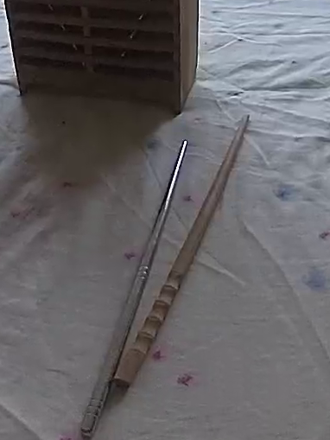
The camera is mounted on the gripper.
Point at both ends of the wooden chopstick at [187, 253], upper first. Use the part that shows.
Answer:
[248, 115] and [118, 385]
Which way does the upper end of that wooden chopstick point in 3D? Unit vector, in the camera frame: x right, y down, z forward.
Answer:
[0.33, -0.63, 0.71]
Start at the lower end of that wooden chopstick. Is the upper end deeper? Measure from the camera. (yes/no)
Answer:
Yes
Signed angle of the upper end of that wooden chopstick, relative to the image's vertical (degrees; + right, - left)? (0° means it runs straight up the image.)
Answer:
26
